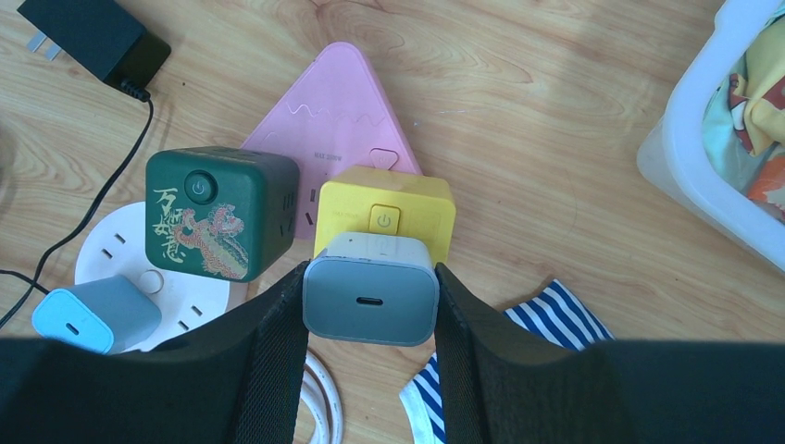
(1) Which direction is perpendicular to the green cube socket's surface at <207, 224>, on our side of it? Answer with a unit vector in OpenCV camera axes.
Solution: (-0.08, 0.20, -0.98)
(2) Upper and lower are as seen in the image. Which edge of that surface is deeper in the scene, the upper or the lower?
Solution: the lower edge
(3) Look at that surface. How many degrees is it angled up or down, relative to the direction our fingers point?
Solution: up by 38 deg
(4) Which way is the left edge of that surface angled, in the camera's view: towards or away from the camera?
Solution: away from the camera
